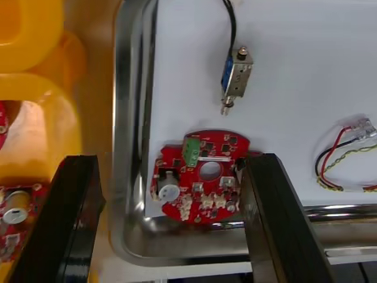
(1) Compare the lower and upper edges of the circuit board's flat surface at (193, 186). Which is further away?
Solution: lower
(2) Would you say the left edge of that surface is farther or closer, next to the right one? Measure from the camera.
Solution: closer
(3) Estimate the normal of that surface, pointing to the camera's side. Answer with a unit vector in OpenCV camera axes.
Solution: (0.17, 0.58, -0.79)
